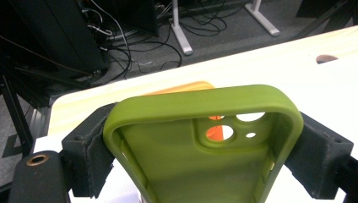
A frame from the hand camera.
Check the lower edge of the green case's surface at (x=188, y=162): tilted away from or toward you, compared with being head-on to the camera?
Away from me.

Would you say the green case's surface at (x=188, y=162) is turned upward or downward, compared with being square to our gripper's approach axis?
Downward.

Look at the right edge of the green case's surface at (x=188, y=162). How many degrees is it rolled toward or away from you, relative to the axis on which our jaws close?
0°.

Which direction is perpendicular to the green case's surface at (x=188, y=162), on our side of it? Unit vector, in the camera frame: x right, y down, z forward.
[0.00, 0.59, -0.81]

